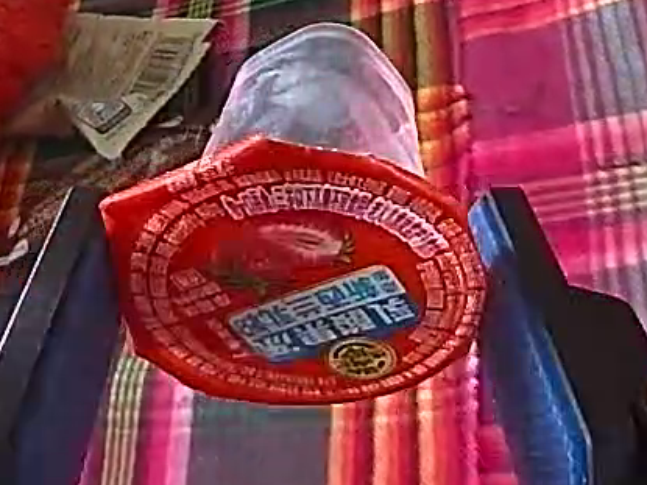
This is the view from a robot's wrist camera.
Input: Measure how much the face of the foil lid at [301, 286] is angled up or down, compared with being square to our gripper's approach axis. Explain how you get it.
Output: Normal (right, down, forward): [-0.04, 0.61, -0.79]
Fingers: [-0.04, -0.51, 0.86]
Result: 7 degrees down
